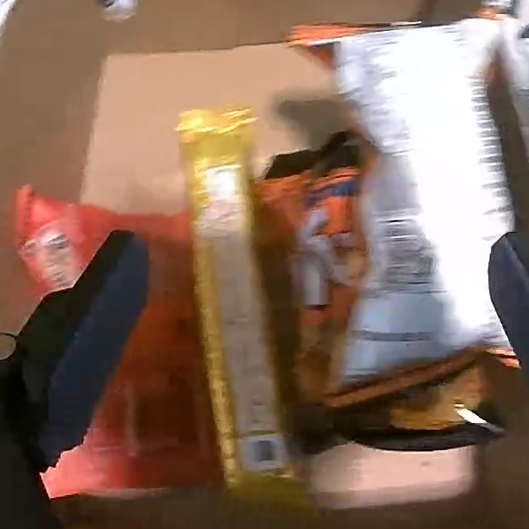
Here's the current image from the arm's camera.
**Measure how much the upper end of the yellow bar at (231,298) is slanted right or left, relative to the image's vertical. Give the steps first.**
Ends: upper (217,108); lower (255,486)
Result: 6 degrees left

